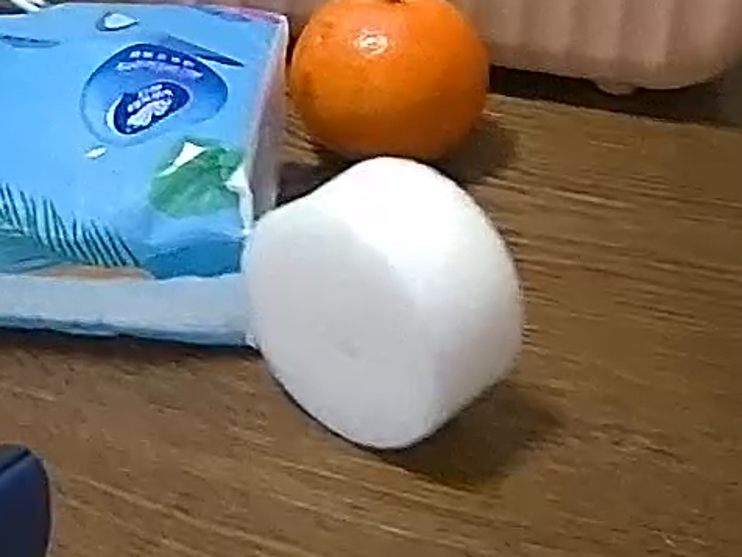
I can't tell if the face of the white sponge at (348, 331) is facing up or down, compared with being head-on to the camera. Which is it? Down
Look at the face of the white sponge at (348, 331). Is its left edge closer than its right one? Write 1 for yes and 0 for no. 0
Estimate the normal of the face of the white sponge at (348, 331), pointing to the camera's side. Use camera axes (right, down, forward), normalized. (-0.58, 0.39, -0.71)
